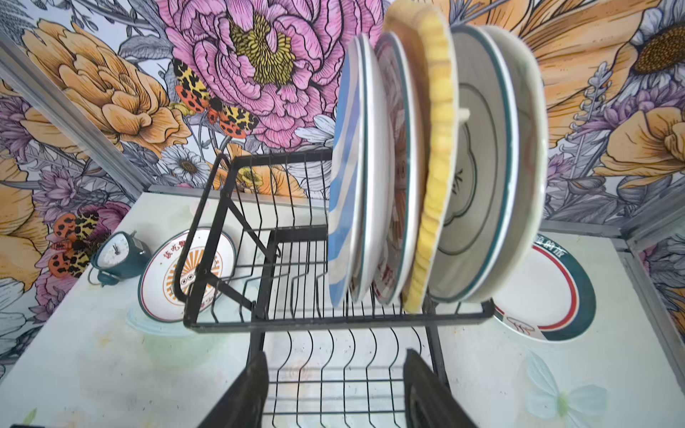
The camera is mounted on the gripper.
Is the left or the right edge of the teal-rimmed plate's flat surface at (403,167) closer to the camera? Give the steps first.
Normal (right, down, forward): [-1.00, 0.03, -0.06]
Result: Right.
